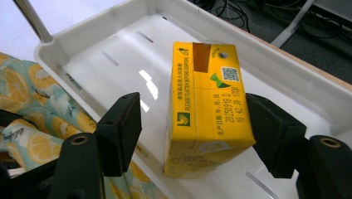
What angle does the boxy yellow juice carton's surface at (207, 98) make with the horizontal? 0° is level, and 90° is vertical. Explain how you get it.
Normal (right, down, forward): [0.07, -0.51, -0.86]
Up: [0.06, -0.52, -0.85]
Result: 1 deg.
